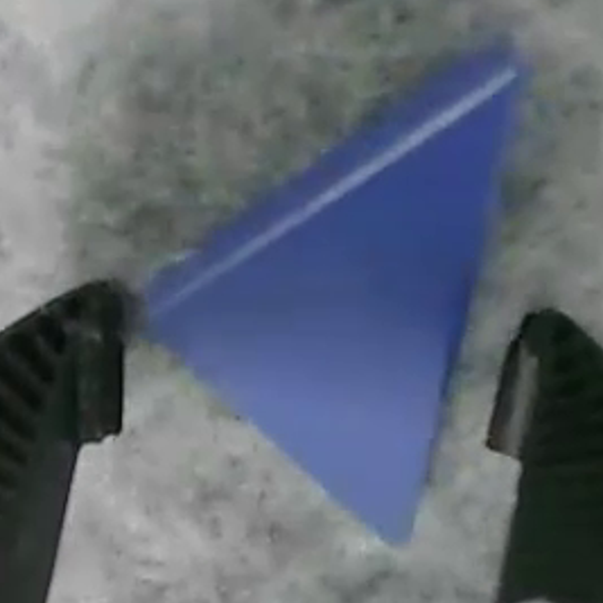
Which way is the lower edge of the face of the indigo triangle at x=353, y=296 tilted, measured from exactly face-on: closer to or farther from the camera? farther
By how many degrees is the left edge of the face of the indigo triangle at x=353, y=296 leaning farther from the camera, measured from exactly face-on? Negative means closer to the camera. -7
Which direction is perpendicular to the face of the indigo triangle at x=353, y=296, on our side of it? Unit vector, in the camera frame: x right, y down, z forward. [0.05, 0.64, -0.76]
